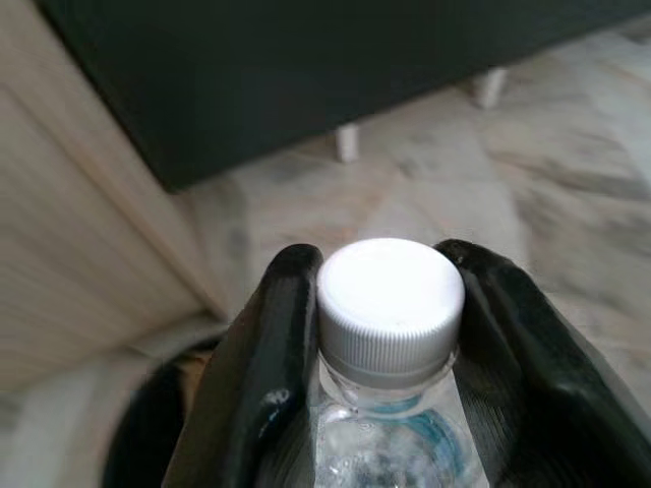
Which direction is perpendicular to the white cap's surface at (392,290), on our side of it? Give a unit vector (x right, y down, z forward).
[-0.02, -0.81, -0.59]
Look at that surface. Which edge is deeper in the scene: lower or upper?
The upper edge
